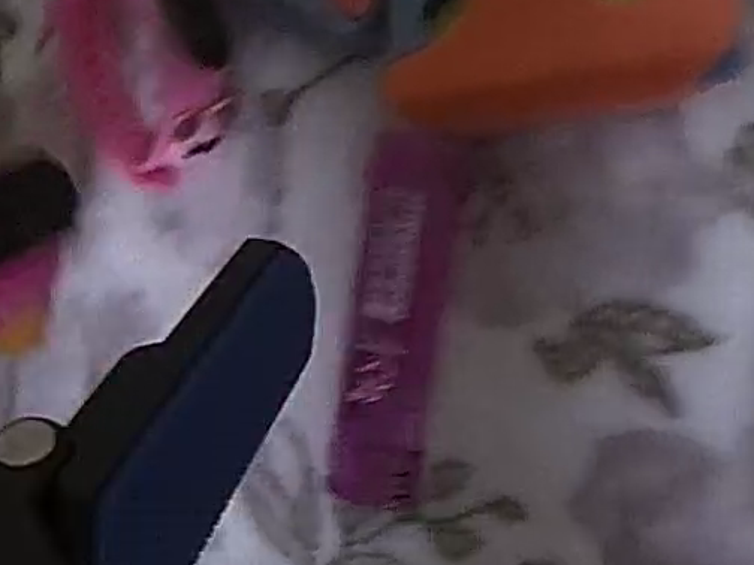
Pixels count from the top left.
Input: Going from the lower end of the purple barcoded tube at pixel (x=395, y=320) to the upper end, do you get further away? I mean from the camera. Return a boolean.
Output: False
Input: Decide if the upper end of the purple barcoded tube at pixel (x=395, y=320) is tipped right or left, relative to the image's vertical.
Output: Right
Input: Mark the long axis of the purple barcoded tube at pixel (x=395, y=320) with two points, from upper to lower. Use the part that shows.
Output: (x=426, y=132) and (x=372, y=508)
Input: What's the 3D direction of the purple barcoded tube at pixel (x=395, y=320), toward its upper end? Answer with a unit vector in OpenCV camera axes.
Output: (0.17, -0.98, -0.11)
